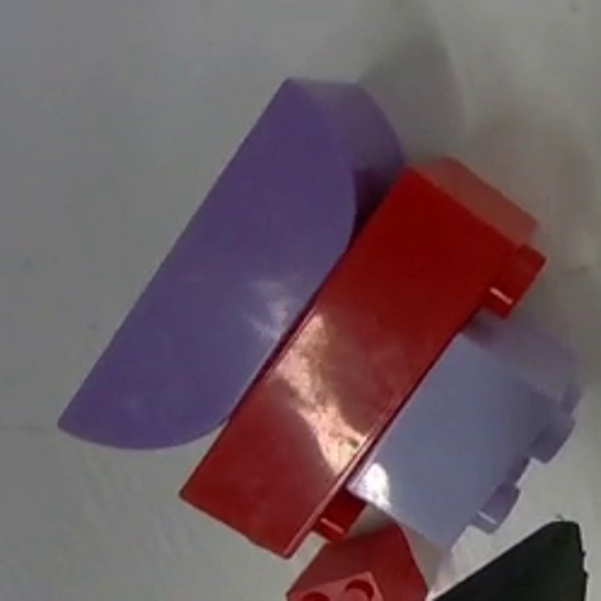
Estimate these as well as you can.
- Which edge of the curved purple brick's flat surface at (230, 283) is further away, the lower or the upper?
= lower
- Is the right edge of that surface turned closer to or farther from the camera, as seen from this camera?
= closer
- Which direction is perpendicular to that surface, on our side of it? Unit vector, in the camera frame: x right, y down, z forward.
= (-0.32, 0.19, -0.93)
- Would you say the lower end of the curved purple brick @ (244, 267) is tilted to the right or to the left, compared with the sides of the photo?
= left
